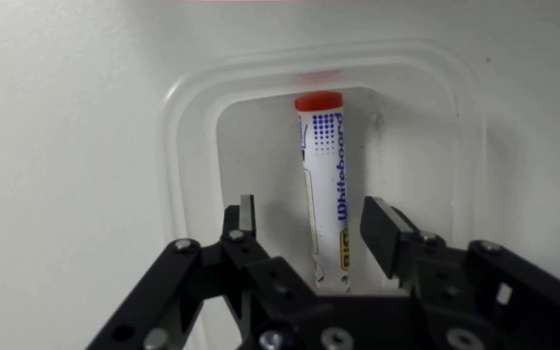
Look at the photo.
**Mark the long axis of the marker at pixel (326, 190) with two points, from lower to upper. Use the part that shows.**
(334, 293) and (318, 91)

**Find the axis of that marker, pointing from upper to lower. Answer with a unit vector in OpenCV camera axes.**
x=0.11, y=0.96, z=0.27

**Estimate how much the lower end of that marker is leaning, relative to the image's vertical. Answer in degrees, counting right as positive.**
5

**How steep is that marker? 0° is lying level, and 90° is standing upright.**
1°.

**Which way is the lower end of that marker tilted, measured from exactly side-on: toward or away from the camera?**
Away.

